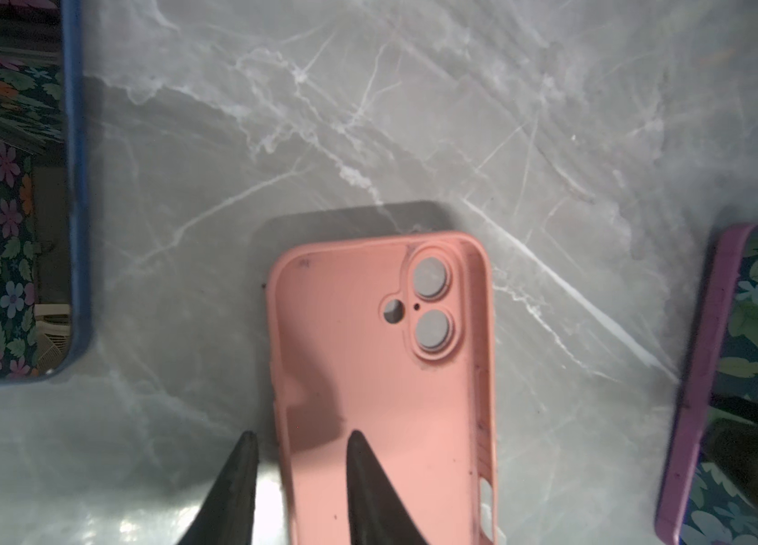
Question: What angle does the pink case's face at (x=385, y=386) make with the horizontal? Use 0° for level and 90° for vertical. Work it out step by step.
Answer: Normal (right, down, forward): [0.45, 0.09, -0.89]
Up: [0.46, 0.05, -0.88]
Result: 2°

